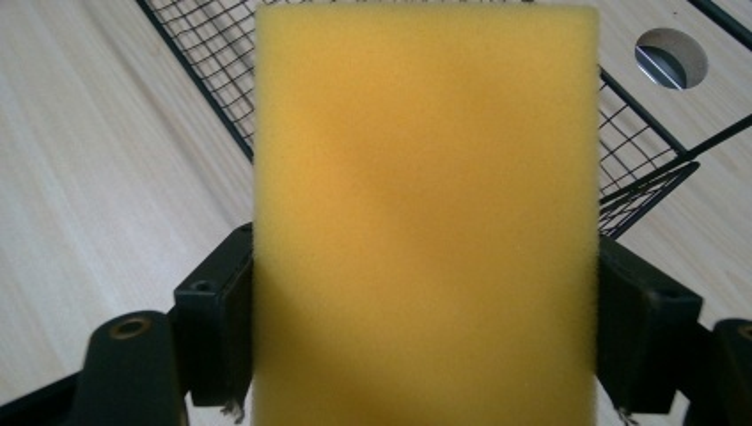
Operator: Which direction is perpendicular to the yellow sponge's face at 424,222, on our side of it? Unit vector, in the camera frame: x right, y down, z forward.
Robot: (0.00, 0.05, -1.00)
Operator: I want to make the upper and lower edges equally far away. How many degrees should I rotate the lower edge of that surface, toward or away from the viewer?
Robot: turn it toward the viewer by 5 degrees
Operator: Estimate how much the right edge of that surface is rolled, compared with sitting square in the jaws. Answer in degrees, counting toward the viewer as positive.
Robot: 0
